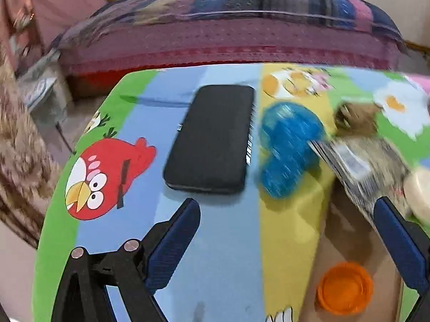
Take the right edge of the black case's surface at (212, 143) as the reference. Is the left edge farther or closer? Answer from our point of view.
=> farther
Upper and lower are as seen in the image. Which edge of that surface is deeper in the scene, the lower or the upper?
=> the upper edge
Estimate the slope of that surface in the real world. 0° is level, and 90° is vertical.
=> 2 degrees
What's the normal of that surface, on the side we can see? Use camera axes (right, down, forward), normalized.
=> (-0.14, -0.60, -0.79)
